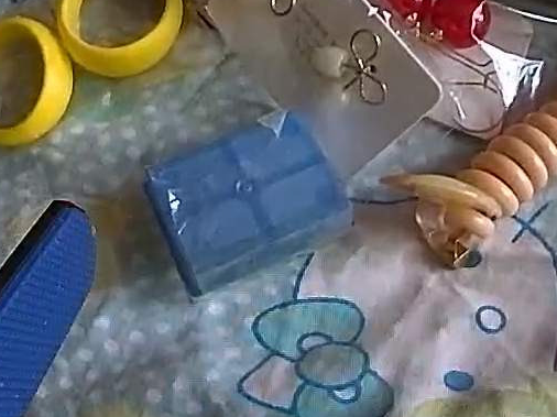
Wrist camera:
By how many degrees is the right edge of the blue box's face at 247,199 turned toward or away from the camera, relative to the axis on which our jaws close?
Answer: 11° away
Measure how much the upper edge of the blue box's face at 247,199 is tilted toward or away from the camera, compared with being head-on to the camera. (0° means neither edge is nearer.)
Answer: 18° away
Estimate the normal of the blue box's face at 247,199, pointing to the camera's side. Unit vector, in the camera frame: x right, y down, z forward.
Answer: [0.07, -0.29, -0.95]
